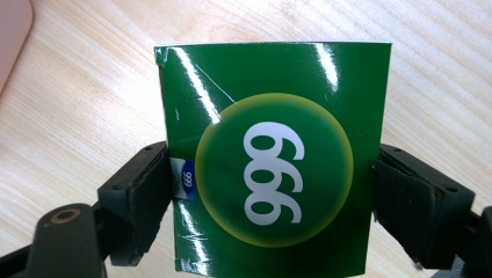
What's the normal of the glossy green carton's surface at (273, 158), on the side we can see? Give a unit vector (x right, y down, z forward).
x=-0.06, y=0.21, z=-0.98
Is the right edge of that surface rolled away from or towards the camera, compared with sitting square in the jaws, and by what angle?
4 degrees towards
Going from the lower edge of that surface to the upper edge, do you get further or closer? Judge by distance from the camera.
Closer
